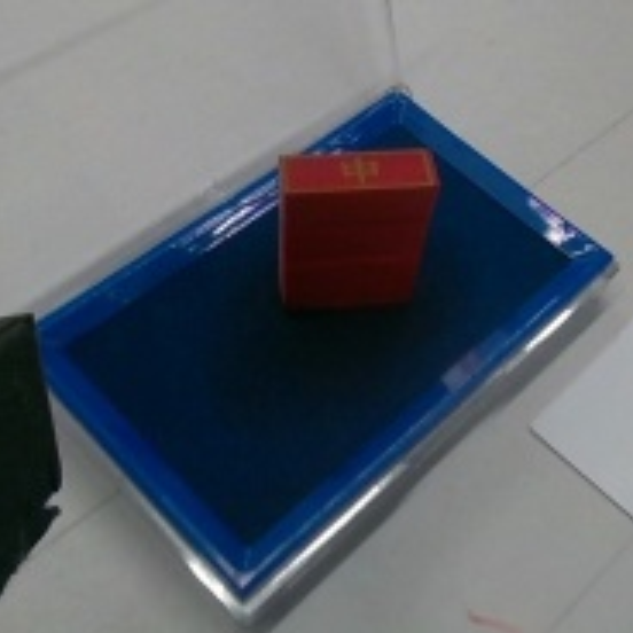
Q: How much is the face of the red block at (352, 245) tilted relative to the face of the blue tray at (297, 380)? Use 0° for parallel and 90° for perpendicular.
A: 89°
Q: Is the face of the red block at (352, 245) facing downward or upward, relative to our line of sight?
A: down
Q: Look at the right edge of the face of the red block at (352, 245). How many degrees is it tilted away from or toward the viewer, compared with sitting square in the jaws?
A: 8° away
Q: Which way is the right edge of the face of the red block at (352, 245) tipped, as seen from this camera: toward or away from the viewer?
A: away
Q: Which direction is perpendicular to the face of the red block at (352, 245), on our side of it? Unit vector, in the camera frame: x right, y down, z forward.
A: (0.10, 0.82, -0.57)
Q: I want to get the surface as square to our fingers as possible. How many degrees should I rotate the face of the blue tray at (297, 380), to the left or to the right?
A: turn it 8° left
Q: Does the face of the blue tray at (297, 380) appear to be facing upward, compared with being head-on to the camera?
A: yes
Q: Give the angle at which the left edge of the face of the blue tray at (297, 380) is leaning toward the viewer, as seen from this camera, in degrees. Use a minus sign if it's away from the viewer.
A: 0
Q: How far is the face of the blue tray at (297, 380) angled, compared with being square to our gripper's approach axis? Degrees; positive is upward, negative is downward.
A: 45
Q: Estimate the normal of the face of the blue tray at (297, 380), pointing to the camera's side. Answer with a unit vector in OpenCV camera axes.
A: (0.03, -0.56, -0.83)
